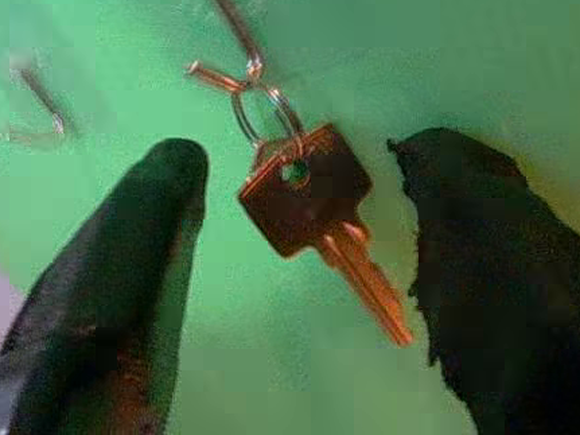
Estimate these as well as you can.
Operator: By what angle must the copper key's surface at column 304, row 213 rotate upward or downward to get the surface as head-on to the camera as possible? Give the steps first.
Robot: Normal (right, down, forward): [-0.02, 0.42, -0.91]
Result: Turn it 25 deg up
